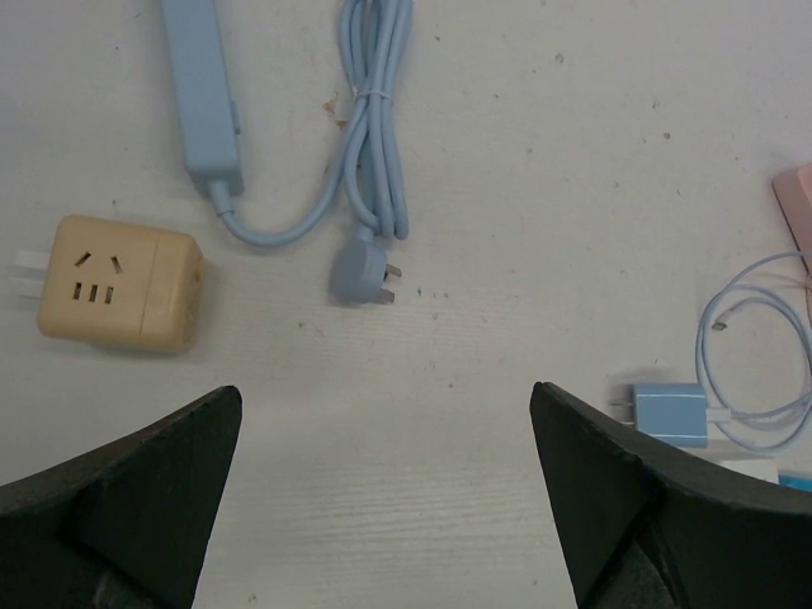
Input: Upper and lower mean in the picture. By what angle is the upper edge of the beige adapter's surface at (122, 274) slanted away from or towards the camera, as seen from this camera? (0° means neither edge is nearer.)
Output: 12 deg away
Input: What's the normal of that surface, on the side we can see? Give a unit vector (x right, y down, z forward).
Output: x=0.29, y=-0.14, z=-0.95
